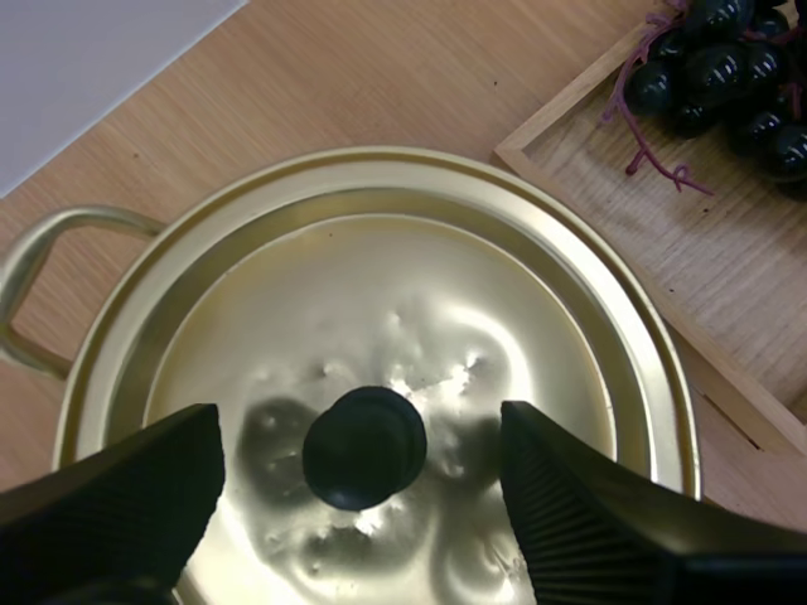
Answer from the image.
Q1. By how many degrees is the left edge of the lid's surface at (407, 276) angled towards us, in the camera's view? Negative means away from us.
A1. -3

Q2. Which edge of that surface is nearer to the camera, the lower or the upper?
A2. Lower.

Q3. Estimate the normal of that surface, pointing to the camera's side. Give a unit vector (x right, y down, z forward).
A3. x=-0.06, y=-0.24, z=-0.97

